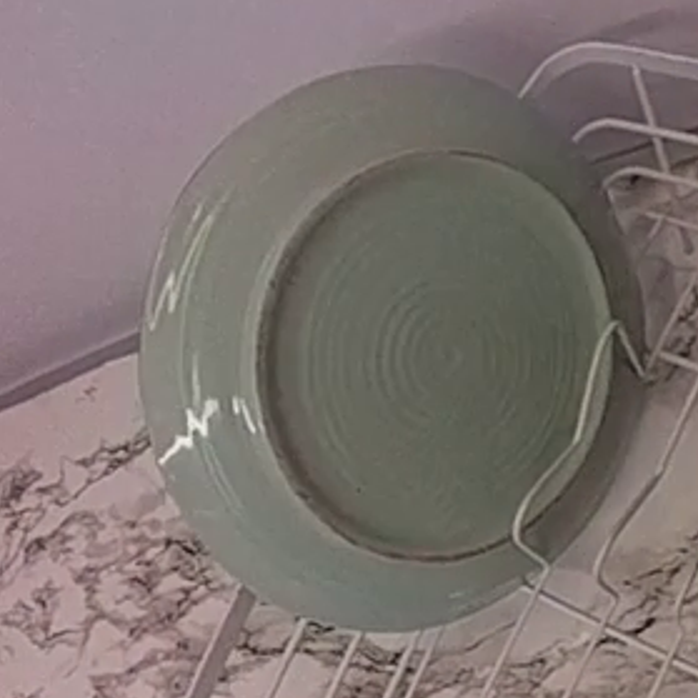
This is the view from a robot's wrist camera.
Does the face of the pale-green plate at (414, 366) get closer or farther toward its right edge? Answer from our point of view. farther
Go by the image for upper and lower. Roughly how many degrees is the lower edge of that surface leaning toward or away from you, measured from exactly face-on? away from me by 6°
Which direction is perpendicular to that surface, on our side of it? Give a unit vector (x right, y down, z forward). (0.34, 0.07, -0.94)
